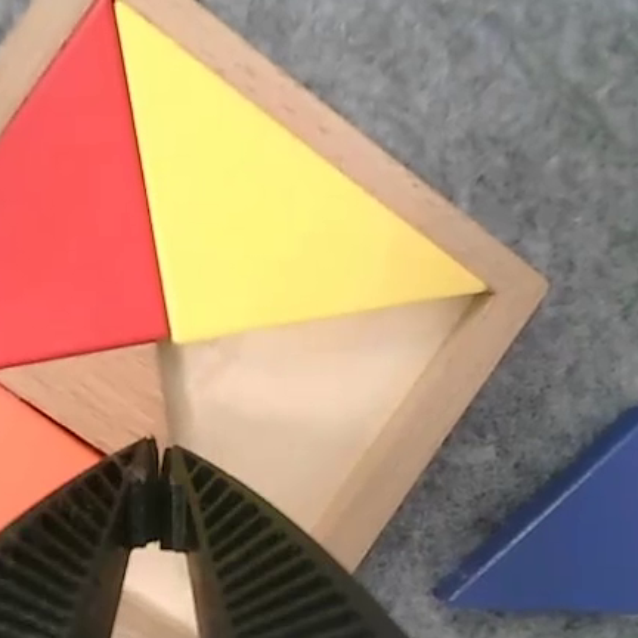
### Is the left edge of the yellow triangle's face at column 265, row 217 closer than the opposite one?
yes

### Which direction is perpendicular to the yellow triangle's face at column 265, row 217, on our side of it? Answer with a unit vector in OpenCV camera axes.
[0.30, 0.02, -0.95]

